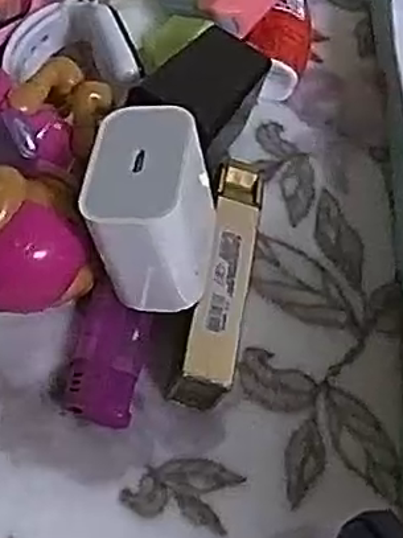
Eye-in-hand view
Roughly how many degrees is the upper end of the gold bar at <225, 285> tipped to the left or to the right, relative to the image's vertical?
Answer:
right by 11 degrees
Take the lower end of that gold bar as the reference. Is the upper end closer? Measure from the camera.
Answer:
no
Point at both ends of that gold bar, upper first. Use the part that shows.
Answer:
<247, 163> and <200, 407>
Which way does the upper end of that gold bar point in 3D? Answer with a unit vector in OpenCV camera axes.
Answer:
x=0.18, y=-0.81, z=0.56
